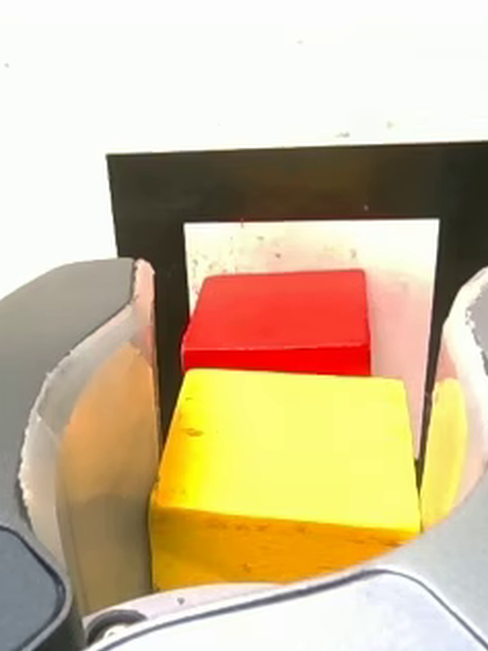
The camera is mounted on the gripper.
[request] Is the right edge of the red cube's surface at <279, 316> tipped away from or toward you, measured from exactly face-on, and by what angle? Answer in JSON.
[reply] {"direction": "toward", "degrees": 5}
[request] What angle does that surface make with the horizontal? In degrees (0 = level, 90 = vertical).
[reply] 89°.
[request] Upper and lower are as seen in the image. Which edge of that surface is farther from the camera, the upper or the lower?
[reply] Upper.
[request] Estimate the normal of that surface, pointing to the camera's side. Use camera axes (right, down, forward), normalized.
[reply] x=-0.06, y=-0.88, z=-0.47
